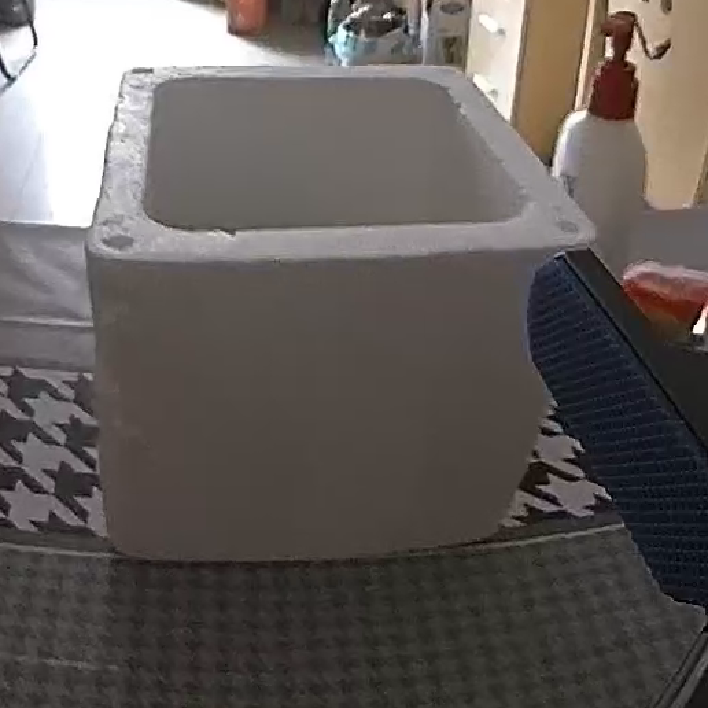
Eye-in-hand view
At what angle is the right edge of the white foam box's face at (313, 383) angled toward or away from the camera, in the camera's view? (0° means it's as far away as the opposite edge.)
10° away
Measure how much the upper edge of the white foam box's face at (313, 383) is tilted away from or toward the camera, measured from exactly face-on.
42° toward
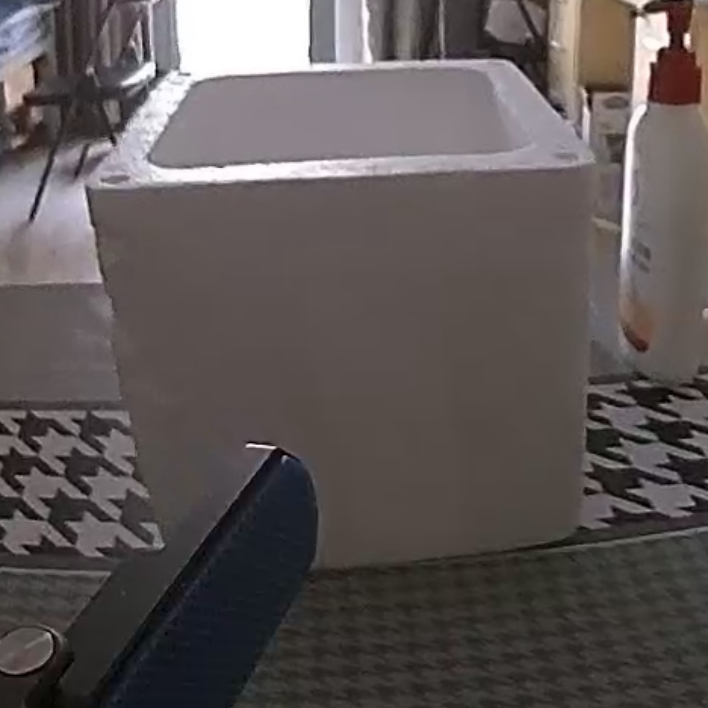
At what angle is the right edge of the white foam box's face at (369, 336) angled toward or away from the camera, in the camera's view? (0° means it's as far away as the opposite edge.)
3° away
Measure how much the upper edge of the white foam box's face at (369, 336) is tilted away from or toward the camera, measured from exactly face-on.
28° toward
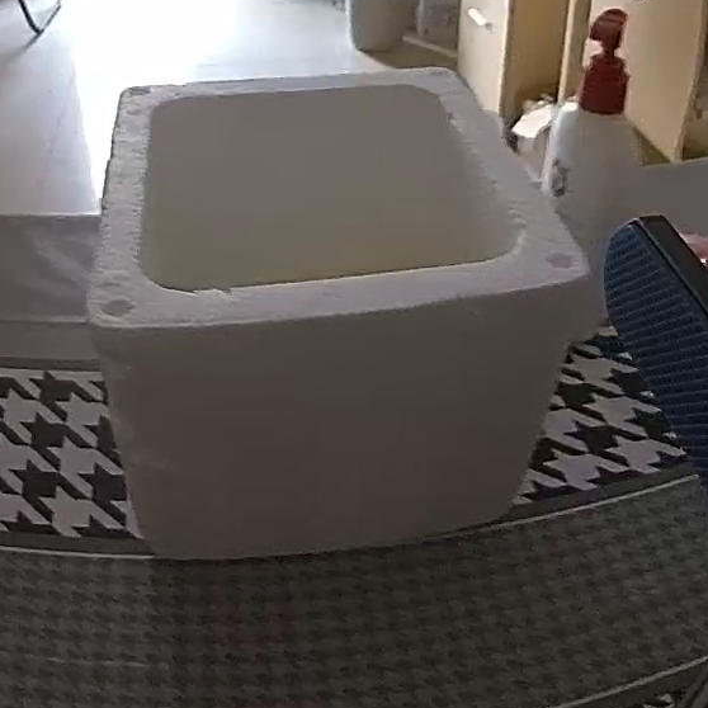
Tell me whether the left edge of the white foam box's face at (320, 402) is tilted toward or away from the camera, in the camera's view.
toward
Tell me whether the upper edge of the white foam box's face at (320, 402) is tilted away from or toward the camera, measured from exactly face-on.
toward
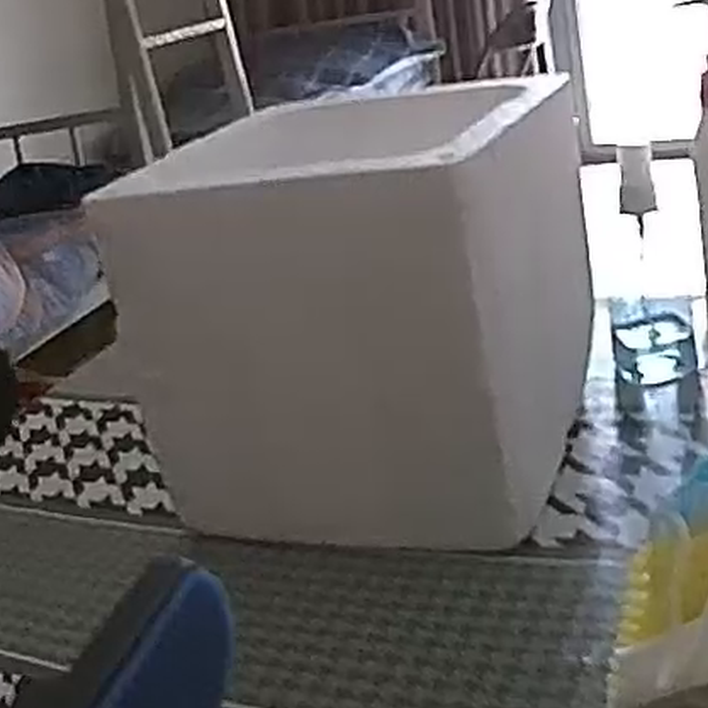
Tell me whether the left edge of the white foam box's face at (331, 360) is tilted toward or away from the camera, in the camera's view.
away
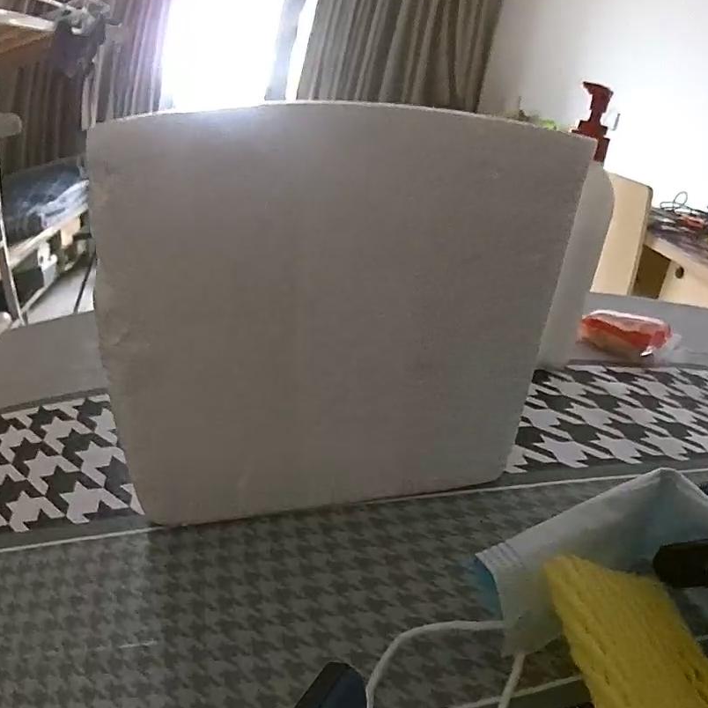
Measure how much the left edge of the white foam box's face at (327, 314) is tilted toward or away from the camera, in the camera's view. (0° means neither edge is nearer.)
7° toward
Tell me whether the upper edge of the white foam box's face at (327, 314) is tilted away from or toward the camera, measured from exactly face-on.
toward
